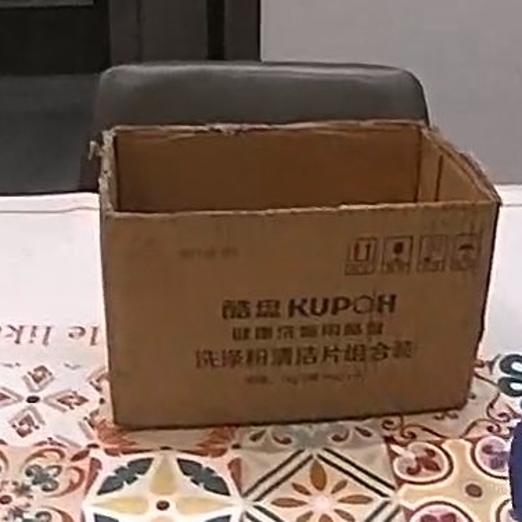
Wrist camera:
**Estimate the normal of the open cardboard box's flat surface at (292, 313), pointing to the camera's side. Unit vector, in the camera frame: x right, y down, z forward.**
[0.11, 0.47, -0.87]

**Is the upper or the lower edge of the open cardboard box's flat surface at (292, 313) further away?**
the lower edge

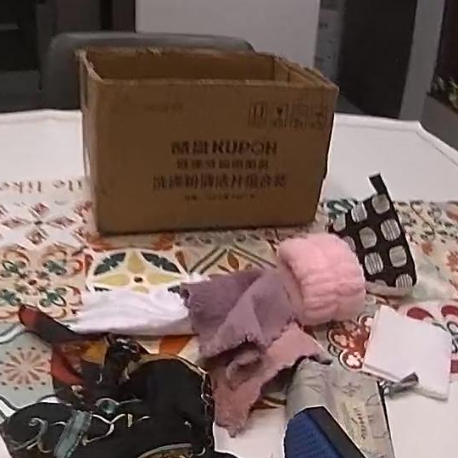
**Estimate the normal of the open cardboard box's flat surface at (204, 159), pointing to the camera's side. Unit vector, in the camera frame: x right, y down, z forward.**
[0.30, 0.52, -0.80]

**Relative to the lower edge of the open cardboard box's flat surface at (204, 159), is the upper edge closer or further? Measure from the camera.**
closer

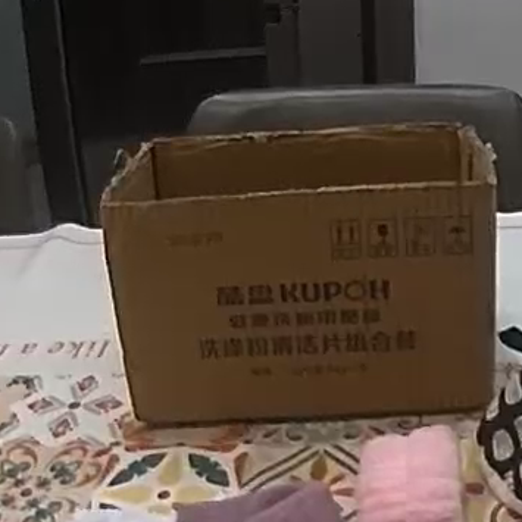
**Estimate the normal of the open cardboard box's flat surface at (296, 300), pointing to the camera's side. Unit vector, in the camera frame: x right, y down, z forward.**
[-0.11, 0.40, -0.91]

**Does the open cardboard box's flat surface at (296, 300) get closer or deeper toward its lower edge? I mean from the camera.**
deeper

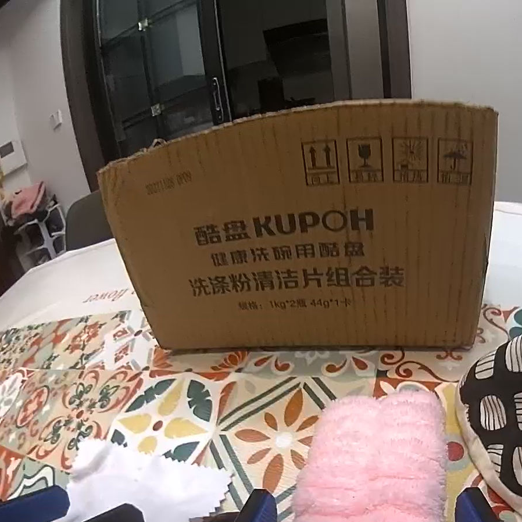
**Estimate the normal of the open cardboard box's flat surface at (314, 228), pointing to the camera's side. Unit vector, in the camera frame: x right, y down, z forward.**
[-0.30, 0.45, -0.84]

